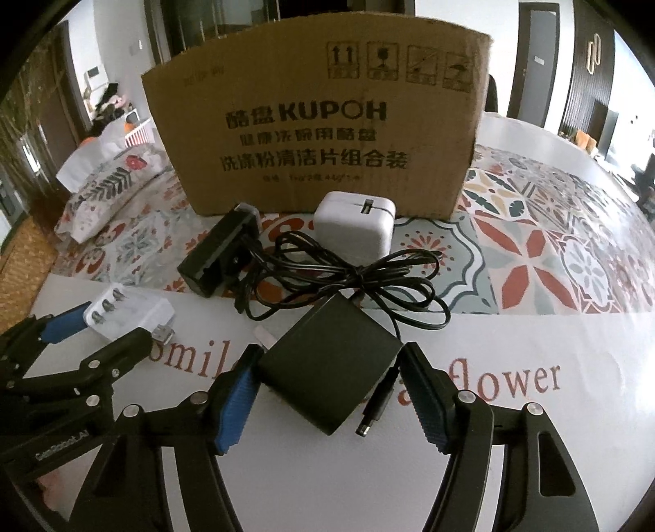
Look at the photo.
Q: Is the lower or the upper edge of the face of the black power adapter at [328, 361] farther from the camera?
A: The upper edge.
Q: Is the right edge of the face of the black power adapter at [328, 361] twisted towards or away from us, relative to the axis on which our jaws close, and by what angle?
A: 3° away from us.
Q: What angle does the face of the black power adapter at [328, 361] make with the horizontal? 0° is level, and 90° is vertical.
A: 10°.
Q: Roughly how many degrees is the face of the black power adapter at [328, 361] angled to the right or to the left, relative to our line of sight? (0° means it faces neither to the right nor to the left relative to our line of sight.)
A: 3° to the right.
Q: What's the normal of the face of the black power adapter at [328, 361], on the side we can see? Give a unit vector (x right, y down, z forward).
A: [0.05, -0.54, -0.84]
